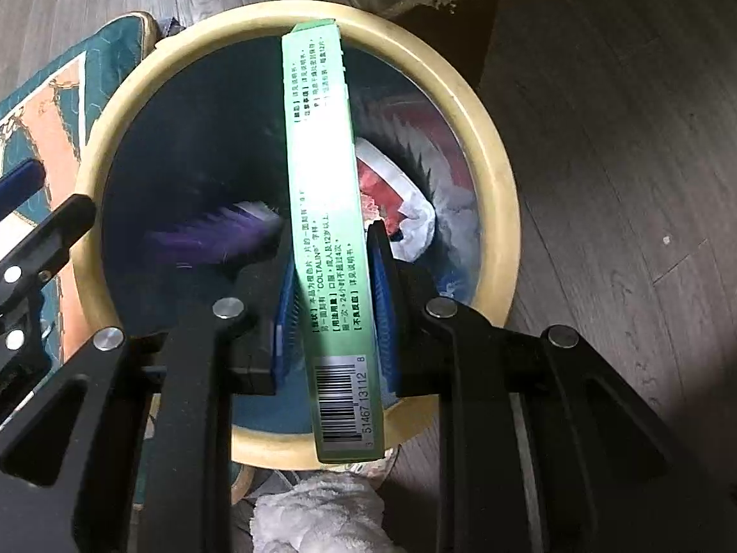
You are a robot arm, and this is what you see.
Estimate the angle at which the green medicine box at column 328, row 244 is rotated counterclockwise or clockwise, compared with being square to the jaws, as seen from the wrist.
Counterclockwise by 7 deg
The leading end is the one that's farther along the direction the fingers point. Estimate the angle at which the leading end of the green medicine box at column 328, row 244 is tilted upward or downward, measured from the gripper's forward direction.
Upward by 54 deg
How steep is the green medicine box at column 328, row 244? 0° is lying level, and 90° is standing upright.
0 deg
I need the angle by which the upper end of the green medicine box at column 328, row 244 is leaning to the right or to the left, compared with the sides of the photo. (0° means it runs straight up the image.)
To the left by 6 deg
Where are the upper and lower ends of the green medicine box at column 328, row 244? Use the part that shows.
column 308, row 21 and column 352, row 463
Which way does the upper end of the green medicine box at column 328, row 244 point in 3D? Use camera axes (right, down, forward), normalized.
x=-0.12, y=-0.99, z=0.01
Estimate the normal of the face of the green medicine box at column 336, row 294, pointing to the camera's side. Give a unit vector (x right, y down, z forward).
x=-0.12, y=-0.03, z=-0.99
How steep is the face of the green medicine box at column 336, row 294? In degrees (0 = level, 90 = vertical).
1 deg
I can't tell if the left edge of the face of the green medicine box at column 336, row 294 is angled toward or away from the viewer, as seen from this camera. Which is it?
Away from the viewer
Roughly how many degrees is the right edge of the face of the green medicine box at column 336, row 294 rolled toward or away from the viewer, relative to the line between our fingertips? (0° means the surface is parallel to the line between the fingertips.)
Toward the viewer by 12 deg
